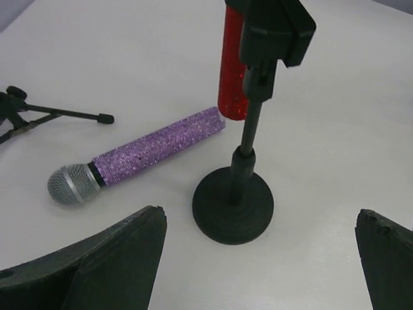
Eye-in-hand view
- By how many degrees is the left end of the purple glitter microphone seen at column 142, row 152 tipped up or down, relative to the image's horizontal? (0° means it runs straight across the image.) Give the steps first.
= Ends: left column 51, row 196; right column 221, row 114
Result: down by 26 degrees
